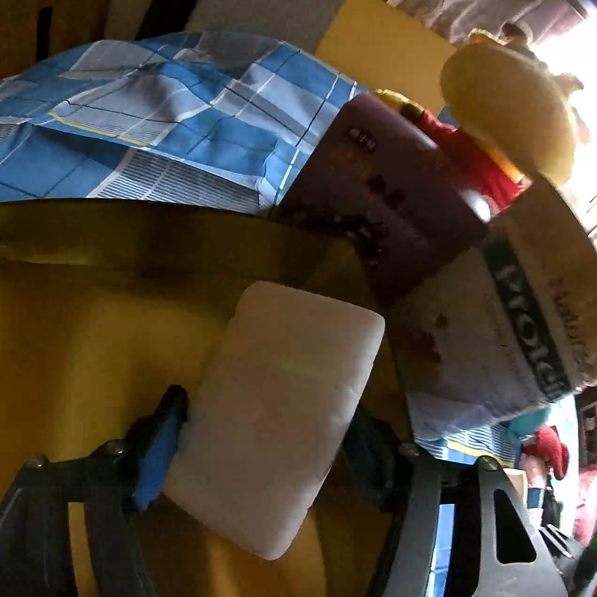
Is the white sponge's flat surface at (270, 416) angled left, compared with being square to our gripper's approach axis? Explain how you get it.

Normal (right, down, forward): (-0.14, -0.46, -0.88)
Fingers: (-0.14, -0.21, 0.97)
Result: Yes.

